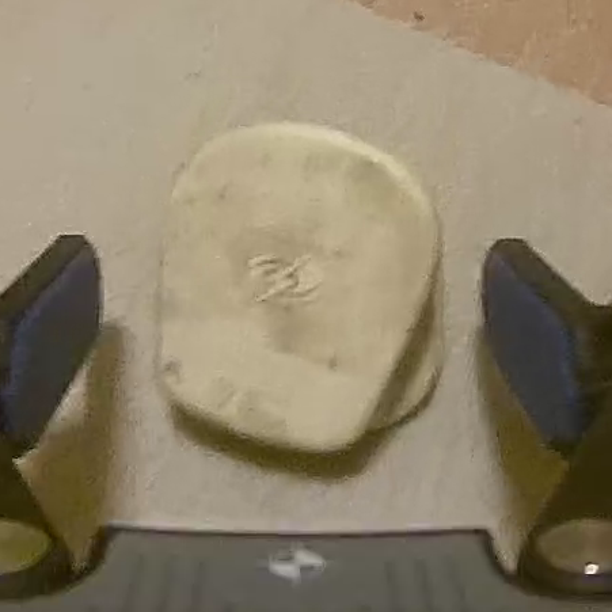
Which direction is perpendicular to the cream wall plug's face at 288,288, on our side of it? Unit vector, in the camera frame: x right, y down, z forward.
x=-0.22, y=0.13, z=-0.97

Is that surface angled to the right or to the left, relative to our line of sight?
To the left

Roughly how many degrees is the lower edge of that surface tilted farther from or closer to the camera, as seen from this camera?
7° farther from the camera

